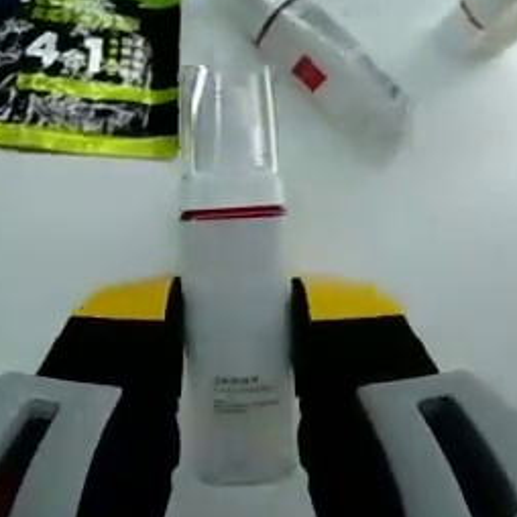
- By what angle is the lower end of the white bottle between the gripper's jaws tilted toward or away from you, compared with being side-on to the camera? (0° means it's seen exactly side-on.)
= 5 degrees away
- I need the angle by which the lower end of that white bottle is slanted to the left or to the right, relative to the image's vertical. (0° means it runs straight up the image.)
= 3 degrees right
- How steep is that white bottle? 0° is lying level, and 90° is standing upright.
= 7 degrees
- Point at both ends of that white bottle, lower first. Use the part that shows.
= (245, 484) and (223, 67)
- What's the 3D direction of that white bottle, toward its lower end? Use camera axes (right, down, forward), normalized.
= x=0.06, y=1.00, z=0.02
